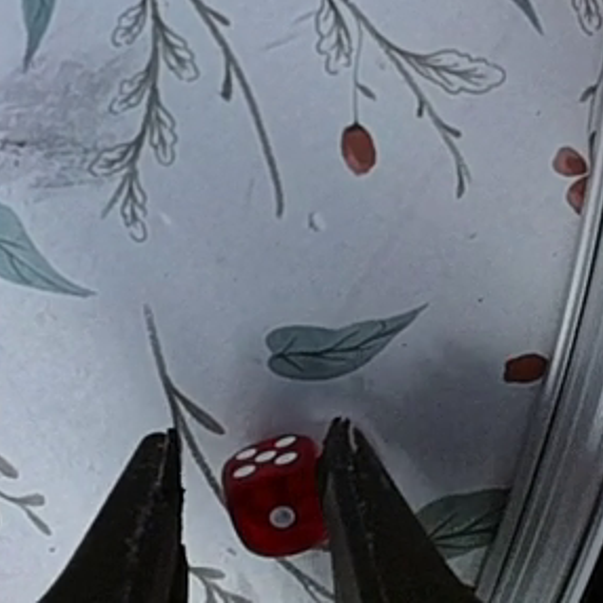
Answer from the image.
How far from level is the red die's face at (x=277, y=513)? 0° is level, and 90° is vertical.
3°

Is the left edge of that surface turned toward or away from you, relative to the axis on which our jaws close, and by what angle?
1° away

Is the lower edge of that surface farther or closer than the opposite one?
Farther

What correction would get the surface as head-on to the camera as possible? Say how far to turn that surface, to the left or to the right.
Turn it 1° left

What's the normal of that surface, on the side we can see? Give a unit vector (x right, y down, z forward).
[0.06, 0.24, -0.97]

